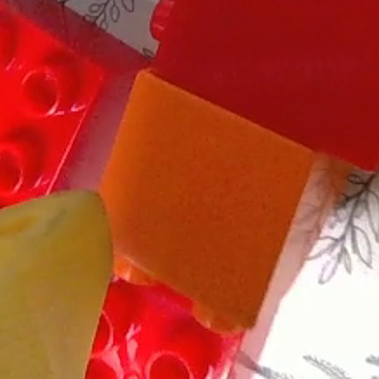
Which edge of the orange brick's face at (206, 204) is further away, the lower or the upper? The lower edge
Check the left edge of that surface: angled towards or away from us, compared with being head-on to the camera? Away from us
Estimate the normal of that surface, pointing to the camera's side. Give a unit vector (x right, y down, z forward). (-0.46, 0.23, -0.85)
